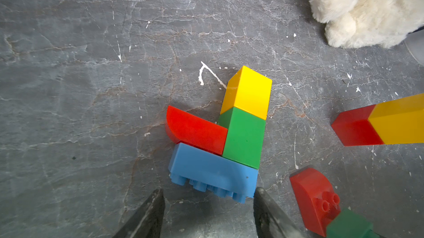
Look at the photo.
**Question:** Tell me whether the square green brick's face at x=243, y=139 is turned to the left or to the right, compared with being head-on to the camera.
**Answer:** right

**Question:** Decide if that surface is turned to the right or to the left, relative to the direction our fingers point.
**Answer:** right

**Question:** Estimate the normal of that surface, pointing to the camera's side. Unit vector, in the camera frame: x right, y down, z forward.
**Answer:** [0.33, -0.20, -0.92]

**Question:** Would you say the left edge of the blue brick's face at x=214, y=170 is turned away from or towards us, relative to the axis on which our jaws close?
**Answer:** towards

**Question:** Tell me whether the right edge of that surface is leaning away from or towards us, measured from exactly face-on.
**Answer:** away

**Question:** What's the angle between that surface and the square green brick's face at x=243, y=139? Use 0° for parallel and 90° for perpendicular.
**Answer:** 2 deg

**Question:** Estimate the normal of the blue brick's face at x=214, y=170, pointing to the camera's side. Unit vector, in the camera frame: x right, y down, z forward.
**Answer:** [0.32, -0.16, -0.93]

